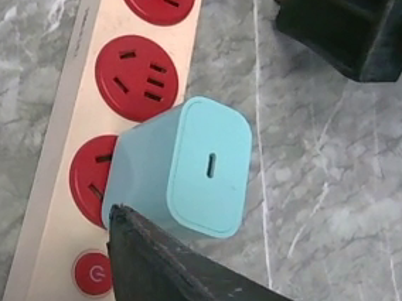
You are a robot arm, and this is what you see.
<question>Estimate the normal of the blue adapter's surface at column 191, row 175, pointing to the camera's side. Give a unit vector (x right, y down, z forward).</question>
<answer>x=0.55, y=-0.21, z=-0.81</answer>
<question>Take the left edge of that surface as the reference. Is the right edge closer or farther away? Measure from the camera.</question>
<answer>farther away</answer>
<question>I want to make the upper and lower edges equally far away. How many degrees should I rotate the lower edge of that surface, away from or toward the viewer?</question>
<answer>turn it away from the viewer by 11°</answer>
